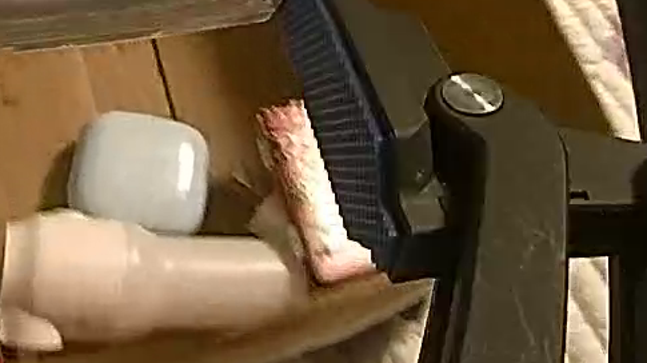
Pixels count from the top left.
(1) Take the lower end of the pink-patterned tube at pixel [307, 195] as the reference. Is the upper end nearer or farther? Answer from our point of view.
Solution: Farther.
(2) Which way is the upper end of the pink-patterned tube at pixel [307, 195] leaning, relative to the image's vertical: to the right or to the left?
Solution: Left.
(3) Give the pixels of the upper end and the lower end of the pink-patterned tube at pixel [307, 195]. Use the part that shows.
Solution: [272, 104] and [341, 285]
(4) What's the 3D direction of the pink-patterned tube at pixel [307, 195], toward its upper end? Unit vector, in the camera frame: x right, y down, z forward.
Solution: (-0.36, -0.91, 0.21)
